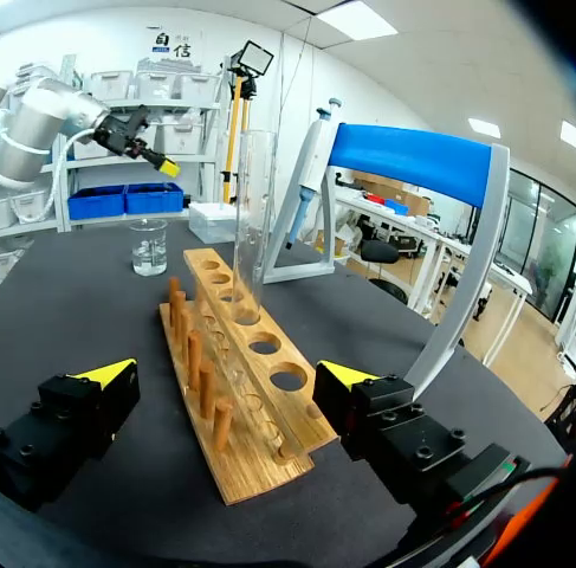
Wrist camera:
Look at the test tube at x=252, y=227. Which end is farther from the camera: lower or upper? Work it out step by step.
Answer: Ends: lower x=243, y=324; upper x=259, y=130
Axis, upper to lower (right, down, forward): (-0.15, 0.88, 0.45)
Result: Lower
